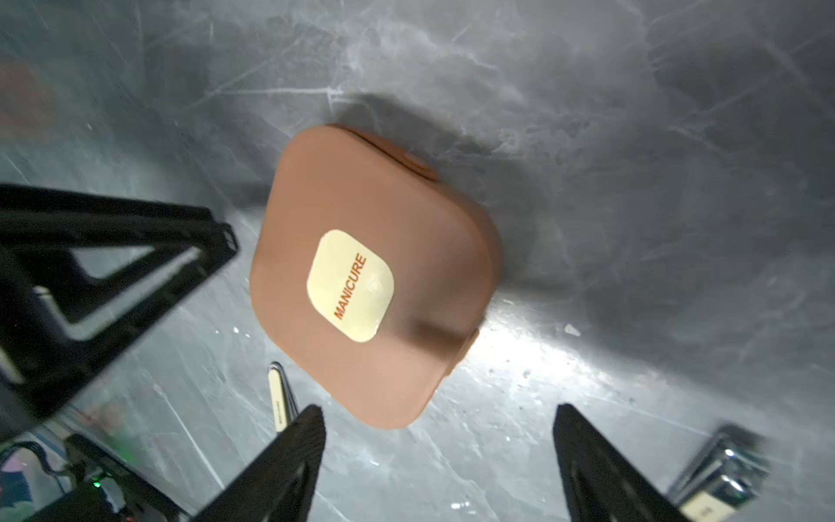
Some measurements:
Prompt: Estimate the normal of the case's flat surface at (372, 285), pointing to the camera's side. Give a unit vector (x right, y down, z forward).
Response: x=-0.38, y=0.20, z=-0.90

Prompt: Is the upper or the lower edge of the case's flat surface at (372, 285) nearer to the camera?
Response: Upper.

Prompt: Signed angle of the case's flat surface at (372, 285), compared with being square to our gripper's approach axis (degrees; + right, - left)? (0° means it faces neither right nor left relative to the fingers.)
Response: -21

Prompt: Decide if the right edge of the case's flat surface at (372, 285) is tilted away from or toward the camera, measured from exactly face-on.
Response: Toward.

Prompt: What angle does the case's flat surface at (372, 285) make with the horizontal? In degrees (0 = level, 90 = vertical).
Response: 1 degree.

